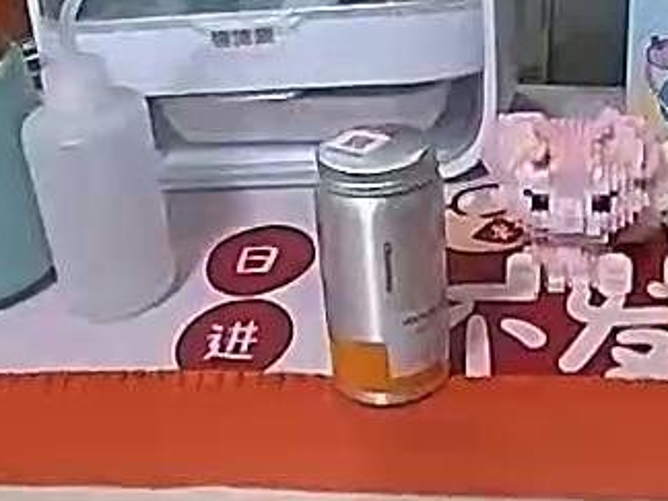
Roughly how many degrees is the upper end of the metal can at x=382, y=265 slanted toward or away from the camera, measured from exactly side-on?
toward by 27°
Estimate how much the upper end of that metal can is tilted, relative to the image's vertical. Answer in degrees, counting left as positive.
3
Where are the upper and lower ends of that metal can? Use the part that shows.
x=375, y=126 and x=390, y=405
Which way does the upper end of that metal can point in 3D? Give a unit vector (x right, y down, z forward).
(-0.07, -0.90, -0.43)
